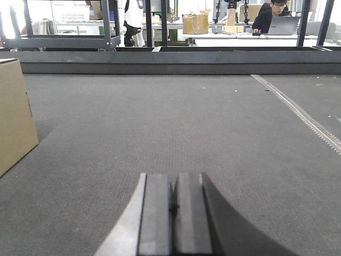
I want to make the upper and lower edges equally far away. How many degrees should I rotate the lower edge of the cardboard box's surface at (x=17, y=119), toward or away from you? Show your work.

Normal (right, down, forward): x=1.00, y=-0.01, z=-0.09
Result: Turn it 1° away from me.

